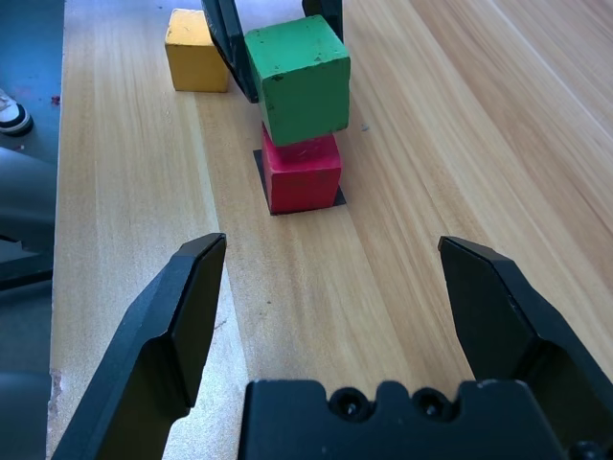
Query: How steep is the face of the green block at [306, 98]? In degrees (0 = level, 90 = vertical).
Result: 81°
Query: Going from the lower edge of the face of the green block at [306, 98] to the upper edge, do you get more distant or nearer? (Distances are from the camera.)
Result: nearer
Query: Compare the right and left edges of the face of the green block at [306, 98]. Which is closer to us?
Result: left
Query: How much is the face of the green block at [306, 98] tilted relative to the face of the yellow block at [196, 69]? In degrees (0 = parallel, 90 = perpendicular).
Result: 17°
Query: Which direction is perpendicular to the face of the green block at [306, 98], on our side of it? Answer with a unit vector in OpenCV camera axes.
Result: [0.28, 0.76, -0.59]
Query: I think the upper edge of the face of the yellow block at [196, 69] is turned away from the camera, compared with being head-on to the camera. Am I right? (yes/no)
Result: no
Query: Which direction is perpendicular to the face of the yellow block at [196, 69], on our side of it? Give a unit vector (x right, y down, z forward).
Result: [0.02, 0.86, -0.50]
